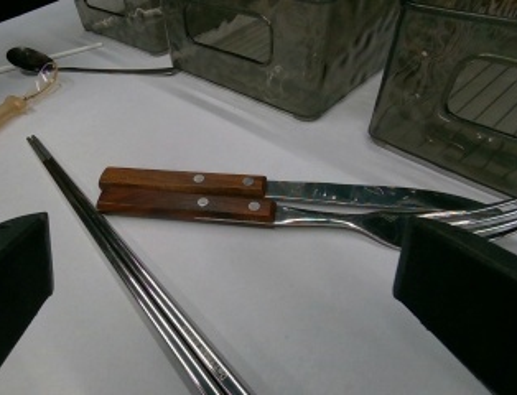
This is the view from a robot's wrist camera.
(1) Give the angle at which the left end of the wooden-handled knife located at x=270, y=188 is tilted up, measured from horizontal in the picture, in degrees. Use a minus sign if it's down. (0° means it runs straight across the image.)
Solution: 4
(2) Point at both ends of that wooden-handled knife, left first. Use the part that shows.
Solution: x=99, y=175 and x=484, y=205
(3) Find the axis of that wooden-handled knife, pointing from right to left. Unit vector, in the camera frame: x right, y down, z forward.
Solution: [-1.00, -0.08, 0.01]
